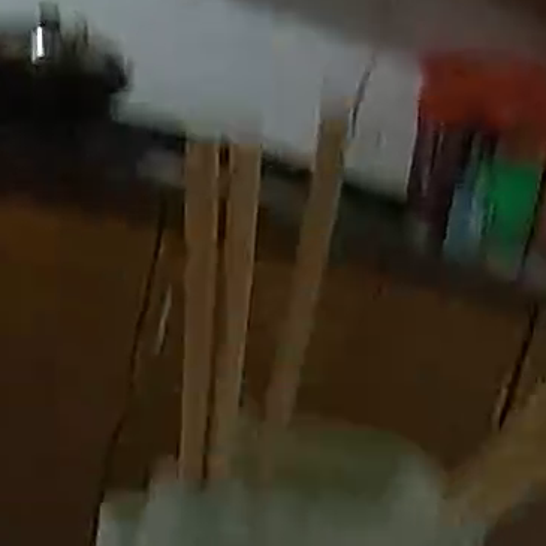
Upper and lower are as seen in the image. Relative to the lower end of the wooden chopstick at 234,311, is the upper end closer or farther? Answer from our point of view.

Closer.

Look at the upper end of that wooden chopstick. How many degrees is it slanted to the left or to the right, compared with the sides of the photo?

Right by 4°.

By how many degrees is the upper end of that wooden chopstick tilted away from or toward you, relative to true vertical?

Toward by 27°.

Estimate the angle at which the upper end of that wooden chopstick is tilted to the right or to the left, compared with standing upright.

Left by 10°.

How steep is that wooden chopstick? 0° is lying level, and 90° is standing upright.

62°.

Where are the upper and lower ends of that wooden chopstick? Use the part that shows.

241,144 and 220,479

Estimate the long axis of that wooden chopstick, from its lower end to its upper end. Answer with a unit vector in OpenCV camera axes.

x=0.10, y=-0.83, z=-0.55

